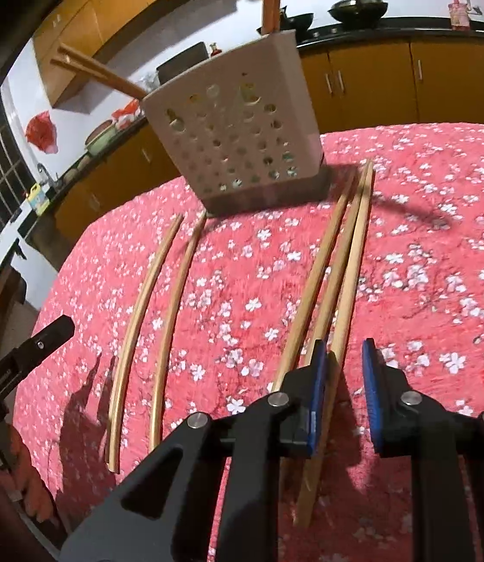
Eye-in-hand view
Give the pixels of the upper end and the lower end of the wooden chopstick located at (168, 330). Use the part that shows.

(205, 210) and (155, 453)

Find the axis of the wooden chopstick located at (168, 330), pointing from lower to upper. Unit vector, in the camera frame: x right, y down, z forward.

x=0.10, y=-0.77, z=0.63

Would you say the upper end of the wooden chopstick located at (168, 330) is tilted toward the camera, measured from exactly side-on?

no

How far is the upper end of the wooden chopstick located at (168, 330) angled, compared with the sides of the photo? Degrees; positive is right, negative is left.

12

